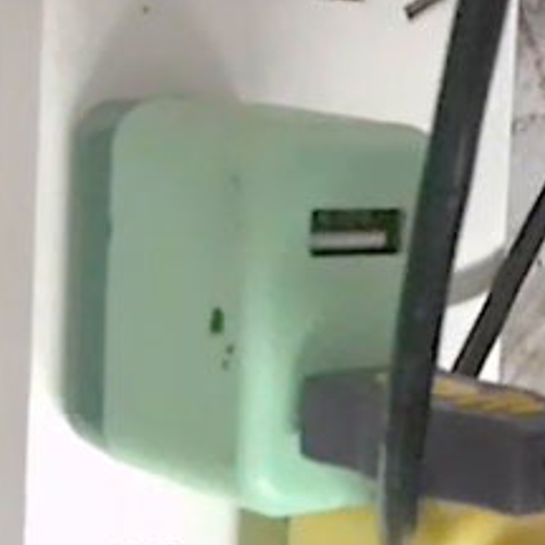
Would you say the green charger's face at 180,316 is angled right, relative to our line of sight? no
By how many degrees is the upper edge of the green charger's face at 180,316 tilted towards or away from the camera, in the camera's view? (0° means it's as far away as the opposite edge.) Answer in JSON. {"direction": "towards", "degrees": 3}
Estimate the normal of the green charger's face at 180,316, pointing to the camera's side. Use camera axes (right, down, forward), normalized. x=-0.84, y=0.02, z=-0.55
